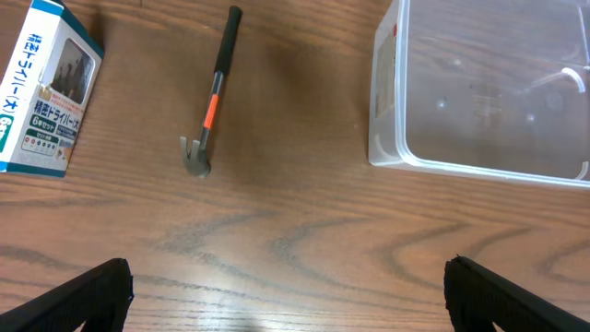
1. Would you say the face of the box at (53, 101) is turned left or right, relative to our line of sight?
right
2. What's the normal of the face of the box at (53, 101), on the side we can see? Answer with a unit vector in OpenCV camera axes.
[0.96, 0.22, 0.17]
